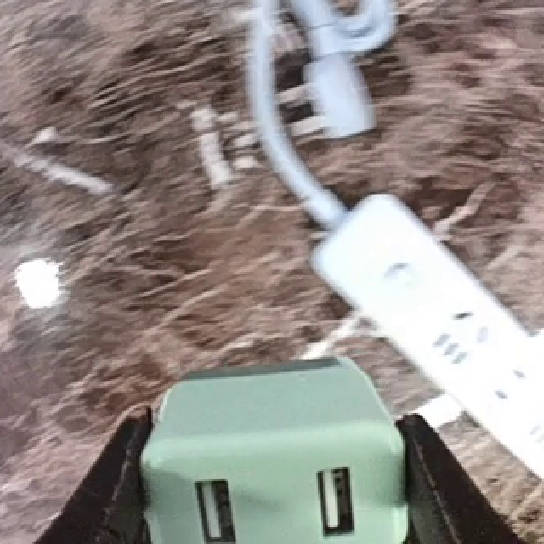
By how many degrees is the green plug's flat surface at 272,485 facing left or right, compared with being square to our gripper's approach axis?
Right by 2°.
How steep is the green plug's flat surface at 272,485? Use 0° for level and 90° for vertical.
2°.
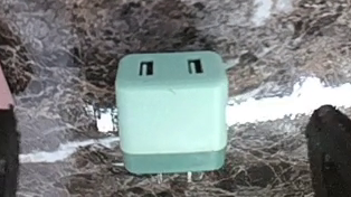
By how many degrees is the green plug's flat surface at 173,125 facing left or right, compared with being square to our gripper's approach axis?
0°.
